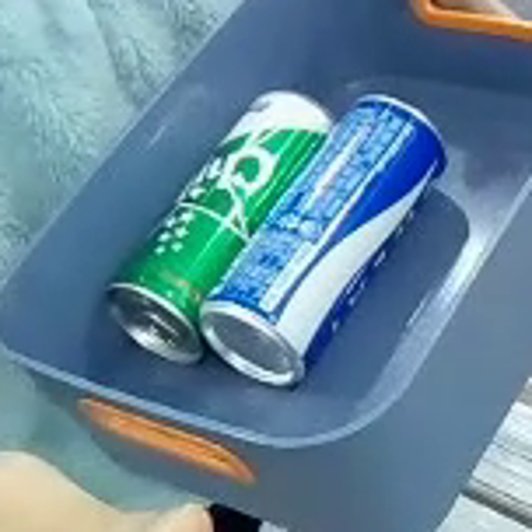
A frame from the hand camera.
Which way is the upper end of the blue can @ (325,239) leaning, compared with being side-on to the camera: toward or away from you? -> away from me
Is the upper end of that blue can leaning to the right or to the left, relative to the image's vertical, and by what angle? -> 34 degrees to the right
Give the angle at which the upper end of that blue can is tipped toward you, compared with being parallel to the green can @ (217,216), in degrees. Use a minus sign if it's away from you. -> 0
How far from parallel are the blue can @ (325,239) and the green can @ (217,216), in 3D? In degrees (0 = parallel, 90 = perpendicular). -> 0 degrees
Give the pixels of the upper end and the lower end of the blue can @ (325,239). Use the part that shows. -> (415,110) and (237,369)
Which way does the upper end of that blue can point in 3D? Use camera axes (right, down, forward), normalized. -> (0.51, -0.75, 0.43)
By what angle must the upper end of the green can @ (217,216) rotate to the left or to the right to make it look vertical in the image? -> turn it 36 degrees to the left
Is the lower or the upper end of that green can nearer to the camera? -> the lower end
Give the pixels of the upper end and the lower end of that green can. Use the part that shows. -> (306,96) and (129,339)
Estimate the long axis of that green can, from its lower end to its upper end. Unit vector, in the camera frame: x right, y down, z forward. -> (0.51, -0.75, 0.42)
